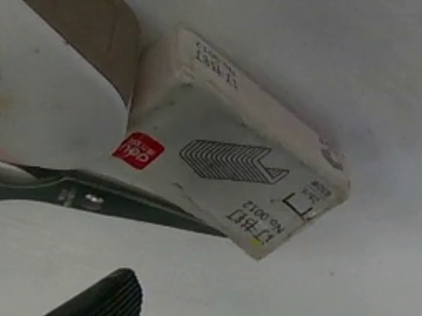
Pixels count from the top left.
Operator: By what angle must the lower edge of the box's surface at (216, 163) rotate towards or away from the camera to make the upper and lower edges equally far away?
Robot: Turn it 43° towards the camera.
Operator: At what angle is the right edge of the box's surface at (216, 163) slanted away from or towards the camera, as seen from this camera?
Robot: 5° away.
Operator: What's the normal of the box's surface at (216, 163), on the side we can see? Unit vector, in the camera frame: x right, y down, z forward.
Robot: x=0.05, y=0.67, z=-0.74
